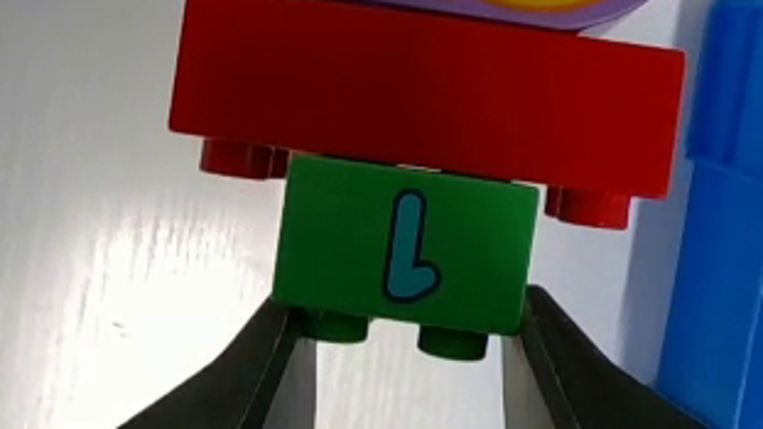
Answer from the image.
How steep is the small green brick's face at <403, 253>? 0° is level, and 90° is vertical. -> 21 degrees
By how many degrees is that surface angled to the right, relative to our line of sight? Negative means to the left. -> -1
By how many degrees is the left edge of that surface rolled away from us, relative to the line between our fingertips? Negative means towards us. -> 0
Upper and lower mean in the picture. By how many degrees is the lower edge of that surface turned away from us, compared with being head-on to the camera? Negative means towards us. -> 7
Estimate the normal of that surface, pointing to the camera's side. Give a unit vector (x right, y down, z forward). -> [-0.05, 0.08, -1.00]
